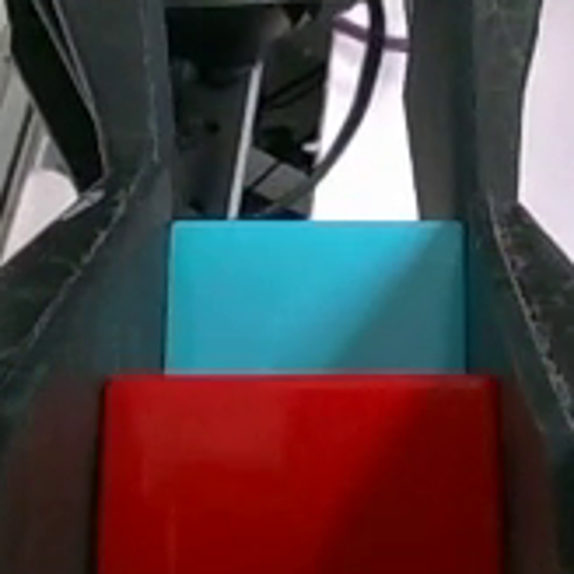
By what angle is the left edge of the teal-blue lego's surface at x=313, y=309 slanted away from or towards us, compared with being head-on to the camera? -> Away by 3°.
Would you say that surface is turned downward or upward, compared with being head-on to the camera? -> Up.
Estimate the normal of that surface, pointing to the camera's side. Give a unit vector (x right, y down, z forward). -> x=-0.06, y=-0.26, z=-0.96
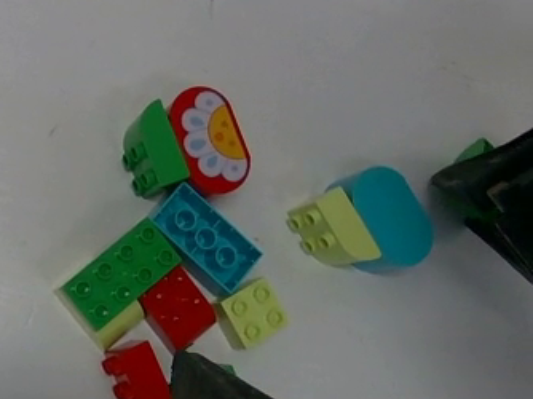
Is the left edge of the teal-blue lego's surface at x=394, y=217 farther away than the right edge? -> No.
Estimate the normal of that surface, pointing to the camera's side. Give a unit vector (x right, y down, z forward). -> x=0.46, y=-0.19, z=-0.87
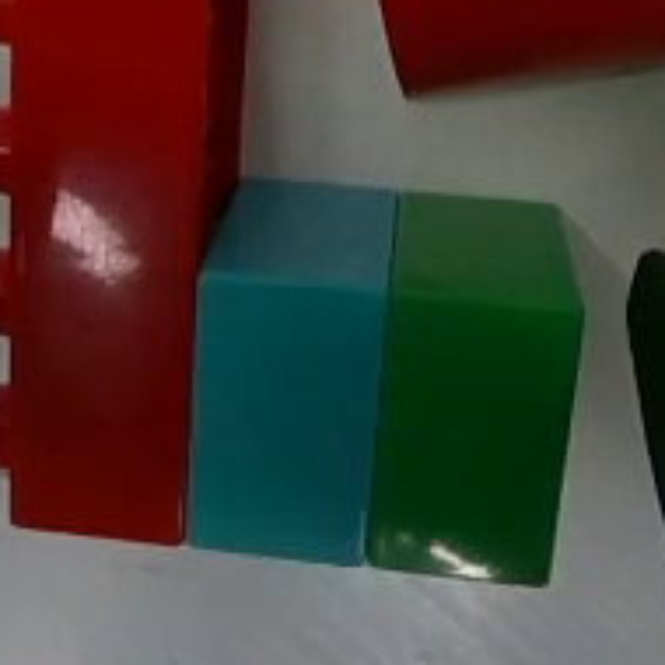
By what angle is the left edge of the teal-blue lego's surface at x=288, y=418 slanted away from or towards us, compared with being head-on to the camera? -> Away by 6°.
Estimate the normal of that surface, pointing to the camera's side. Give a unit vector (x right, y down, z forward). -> x=-0.06, y=0.41, z=-0.91
